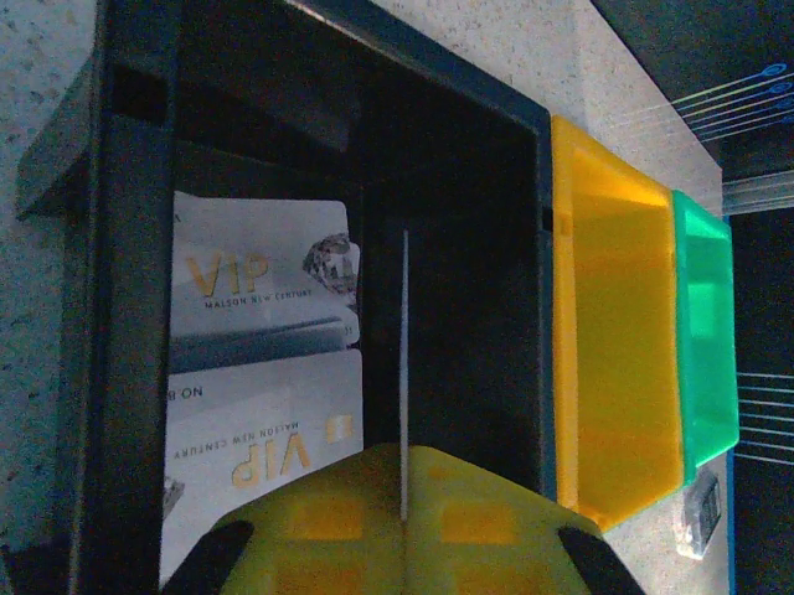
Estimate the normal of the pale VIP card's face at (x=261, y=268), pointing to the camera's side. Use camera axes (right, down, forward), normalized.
(0.69, -0.06, -0.72)
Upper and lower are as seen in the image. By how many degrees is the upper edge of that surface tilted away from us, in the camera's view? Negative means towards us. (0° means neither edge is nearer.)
7
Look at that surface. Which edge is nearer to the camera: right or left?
The left edge.
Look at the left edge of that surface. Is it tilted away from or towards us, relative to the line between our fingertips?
Towards us.
